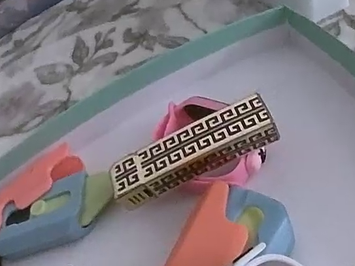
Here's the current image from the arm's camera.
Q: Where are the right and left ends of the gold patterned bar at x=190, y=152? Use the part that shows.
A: x=271, y=115 and x=111, y=192
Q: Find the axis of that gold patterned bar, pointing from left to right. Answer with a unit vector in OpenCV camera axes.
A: (0.88, -0.45, -0.15)
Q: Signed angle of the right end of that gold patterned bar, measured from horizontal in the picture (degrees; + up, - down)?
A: 26
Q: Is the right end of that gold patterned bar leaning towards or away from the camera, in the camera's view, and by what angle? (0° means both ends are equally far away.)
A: 9° towards the camera
